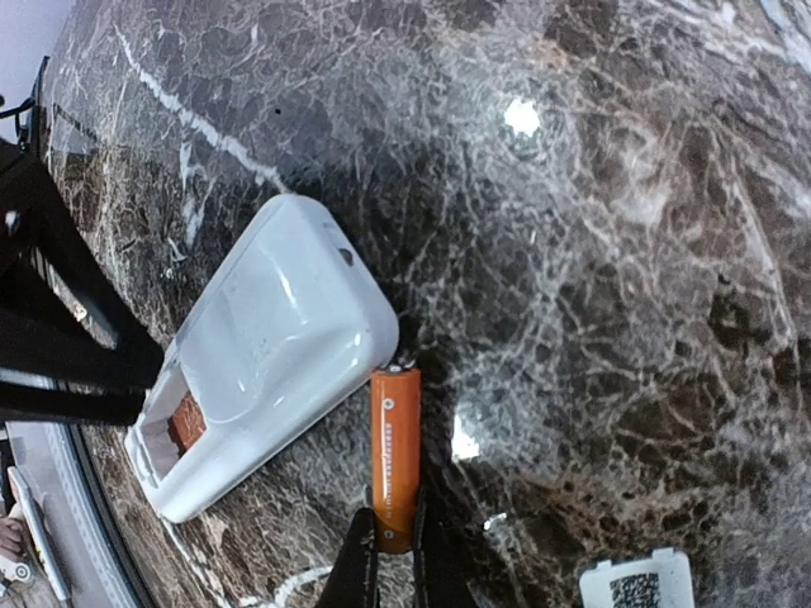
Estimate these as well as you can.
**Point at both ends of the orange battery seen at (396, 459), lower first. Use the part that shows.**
(393, 553) and (399, 366)

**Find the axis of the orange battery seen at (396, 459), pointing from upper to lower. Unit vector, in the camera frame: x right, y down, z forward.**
(-0.03, 1.00, 0.00)

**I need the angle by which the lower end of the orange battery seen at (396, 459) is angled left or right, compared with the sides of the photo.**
Left by 2°

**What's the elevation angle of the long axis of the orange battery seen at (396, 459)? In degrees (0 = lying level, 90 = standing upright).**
2°

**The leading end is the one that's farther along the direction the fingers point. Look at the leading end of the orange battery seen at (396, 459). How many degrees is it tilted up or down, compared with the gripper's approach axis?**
Up by 65°

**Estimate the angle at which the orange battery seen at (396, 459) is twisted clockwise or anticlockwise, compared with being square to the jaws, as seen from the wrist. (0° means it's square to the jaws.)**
Clockwise by 2°

